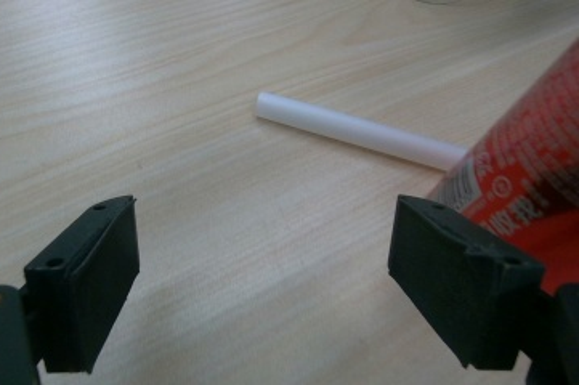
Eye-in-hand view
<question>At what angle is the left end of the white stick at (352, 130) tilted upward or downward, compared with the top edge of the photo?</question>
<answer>16° up</answer>
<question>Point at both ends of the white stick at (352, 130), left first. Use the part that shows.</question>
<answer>(256, 103) and (462, 160)</answer>
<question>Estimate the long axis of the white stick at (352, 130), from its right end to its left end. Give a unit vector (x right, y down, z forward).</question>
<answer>x=-0.96, y=-0.30, z=0.00</answer>
